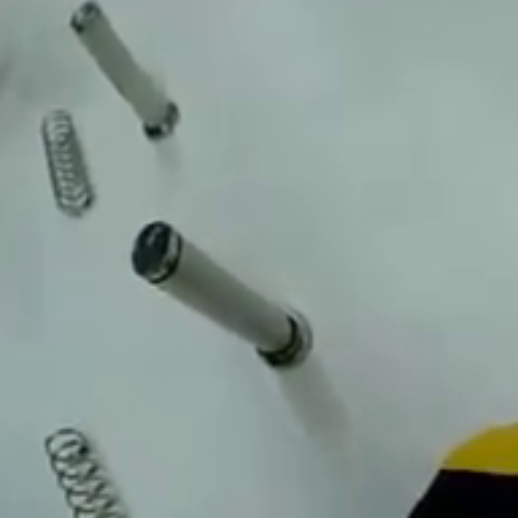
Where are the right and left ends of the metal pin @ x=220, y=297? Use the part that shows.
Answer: x=308, y=353 and x=137, y=236
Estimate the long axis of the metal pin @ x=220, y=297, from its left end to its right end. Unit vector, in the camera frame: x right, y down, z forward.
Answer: (0.51, 0.40, 0.76)
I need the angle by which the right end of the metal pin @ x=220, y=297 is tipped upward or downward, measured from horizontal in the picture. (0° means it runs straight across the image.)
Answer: downward by 34 degrees
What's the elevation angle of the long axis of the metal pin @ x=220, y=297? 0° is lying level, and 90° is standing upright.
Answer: 88 degrees
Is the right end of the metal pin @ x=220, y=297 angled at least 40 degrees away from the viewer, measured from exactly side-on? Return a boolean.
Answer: true
